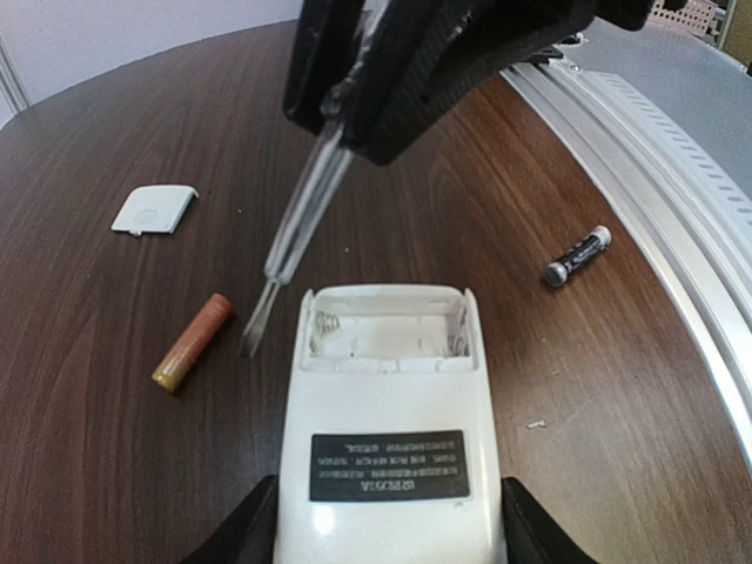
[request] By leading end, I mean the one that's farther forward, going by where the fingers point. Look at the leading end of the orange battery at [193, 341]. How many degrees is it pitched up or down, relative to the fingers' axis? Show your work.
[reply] Ends: upper [225, 298]; lower [161, 385]
Axis, lower to upper (right, down, forward): (0.44, -0.72, 0.54)
Fingers: (0.03, -0.39, 0.92)
Result: up by 30°
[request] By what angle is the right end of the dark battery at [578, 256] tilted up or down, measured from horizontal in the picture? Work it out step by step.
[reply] Ends: right [609, 231]; left [546, 281]
Result: up by 39°
